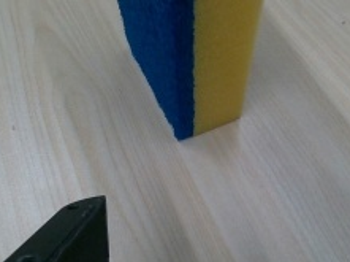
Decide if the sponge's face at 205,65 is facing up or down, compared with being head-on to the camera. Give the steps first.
Normal (right, down, forward): (0.37, 0.77, -0.52)
Result: down
